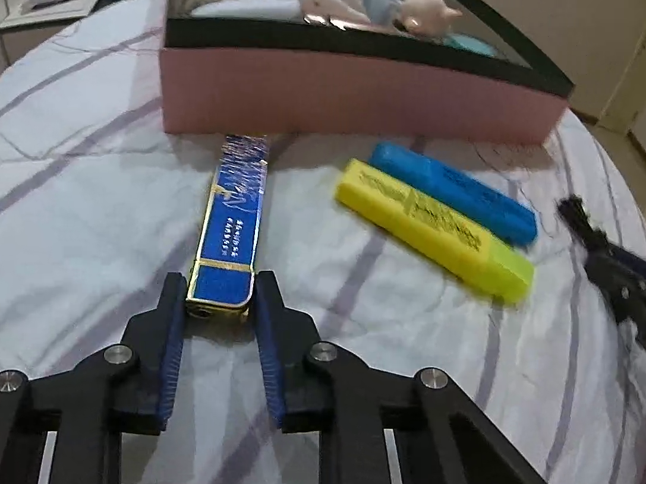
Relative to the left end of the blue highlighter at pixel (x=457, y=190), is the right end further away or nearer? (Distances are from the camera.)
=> Further away.
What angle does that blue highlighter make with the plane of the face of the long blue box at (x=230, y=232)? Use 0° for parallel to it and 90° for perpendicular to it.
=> 4°.
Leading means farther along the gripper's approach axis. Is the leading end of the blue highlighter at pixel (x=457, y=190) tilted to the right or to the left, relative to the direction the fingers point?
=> Left.
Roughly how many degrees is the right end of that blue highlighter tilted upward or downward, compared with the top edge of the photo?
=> 29° down.
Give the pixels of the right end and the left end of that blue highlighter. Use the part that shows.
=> (x=536, y=238) and (x=373, y=146)
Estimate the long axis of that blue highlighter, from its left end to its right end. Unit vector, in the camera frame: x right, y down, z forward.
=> [0.90, 0.43, 0.11]
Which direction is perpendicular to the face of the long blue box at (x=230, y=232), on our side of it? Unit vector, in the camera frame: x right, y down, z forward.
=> [0.30, -0.57, -0.76]
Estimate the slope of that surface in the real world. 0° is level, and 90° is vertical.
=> 3°.
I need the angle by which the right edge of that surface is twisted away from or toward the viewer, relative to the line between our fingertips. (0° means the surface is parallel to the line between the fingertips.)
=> 4° away.
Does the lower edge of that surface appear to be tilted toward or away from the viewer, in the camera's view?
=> Toward.
